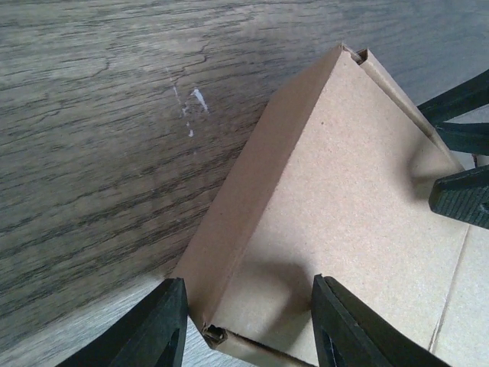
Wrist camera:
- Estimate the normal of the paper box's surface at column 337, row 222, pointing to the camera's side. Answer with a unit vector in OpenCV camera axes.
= (0.43, -0.05, -0.90)
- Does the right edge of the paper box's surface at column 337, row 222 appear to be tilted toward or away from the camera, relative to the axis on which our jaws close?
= Away from the camera
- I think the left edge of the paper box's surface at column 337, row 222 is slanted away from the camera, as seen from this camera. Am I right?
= No
